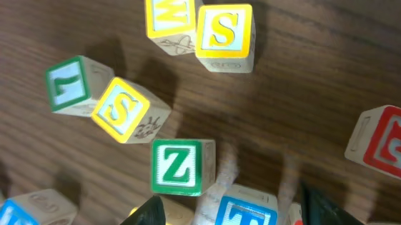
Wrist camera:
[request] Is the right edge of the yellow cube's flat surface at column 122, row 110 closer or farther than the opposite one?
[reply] Closer
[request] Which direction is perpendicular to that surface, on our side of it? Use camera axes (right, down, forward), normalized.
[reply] x=-0.32, y=-0.11, z=-0.94
